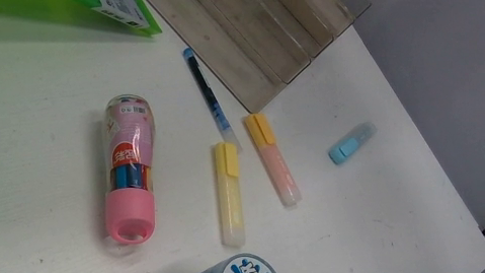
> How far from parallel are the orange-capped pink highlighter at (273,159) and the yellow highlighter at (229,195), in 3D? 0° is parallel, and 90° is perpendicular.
21°
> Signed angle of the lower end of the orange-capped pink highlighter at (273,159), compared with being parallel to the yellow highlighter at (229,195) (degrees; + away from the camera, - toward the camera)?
13
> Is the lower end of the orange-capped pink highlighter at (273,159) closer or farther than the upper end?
closer
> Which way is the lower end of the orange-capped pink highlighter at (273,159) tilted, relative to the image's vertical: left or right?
right
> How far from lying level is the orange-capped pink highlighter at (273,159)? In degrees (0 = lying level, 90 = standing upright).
3°
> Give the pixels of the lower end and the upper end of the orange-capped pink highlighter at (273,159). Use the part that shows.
(294,204) and (253,113)
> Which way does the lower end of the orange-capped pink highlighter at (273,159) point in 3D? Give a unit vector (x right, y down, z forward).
x=0.41, y=0.87, z=-0.28
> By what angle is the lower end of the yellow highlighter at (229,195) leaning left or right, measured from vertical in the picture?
right by 5°
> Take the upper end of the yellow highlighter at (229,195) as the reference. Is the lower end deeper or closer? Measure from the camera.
closer
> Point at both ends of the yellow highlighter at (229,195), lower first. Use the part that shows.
(233,246) and (225,142)
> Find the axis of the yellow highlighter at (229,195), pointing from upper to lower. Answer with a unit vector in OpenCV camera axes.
x=0.11, y=0.88, z=-0.47
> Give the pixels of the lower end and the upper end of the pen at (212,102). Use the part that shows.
(237,153) and (185,49)
